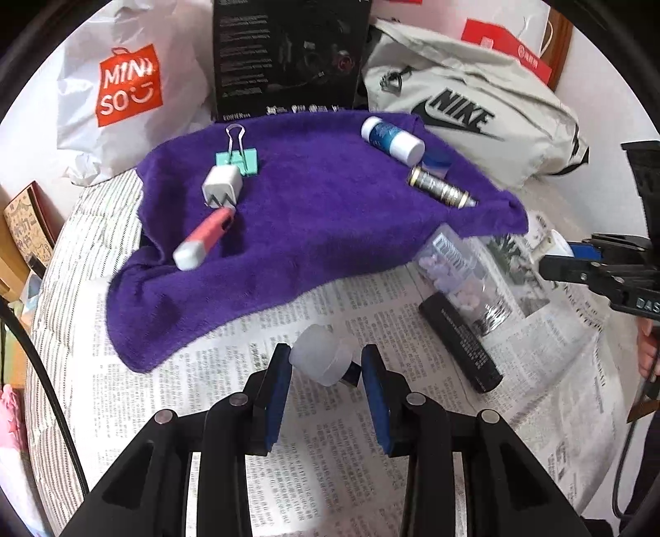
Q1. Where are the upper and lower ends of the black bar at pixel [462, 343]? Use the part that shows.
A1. [430, 295] and [491, 391]

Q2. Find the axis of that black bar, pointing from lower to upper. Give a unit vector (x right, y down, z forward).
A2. x=-0.46, y=-0.74, z=0.49

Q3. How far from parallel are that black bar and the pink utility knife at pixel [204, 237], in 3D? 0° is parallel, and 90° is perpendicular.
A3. 35°

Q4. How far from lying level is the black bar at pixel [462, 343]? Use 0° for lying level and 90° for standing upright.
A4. 1°

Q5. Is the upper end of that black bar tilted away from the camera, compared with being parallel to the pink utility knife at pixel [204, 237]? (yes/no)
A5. No

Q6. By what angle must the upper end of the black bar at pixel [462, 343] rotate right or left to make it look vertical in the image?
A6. Turn it right by 32°

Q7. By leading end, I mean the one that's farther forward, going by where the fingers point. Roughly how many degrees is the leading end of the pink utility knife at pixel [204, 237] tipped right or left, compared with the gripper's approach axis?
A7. 0°

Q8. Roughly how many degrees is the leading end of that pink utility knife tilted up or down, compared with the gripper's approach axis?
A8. Up by 21°

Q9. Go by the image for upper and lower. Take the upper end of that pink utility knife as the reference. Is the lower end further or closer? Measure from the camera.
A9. Closer

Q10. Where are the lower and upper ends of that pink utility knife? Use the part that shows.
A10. [178, 268] and [232, 207]

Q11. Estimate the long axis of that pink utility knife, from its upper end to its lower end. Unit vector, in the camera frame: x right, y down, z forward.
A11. x=0.02, y=0.54, z=-0.84

